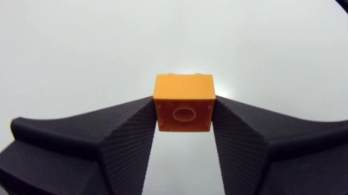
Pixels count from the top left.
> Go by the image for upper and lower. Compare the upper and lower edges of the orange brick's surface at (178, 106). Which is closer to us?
the upper edge
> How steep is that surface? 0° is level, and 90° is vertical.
73°
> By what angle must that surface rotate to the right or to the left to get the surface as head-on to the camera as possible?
turn it 4° to the right
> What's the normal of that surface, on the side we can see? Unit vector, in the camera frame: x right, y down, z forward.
[-0.07, 0.68, -0.73]
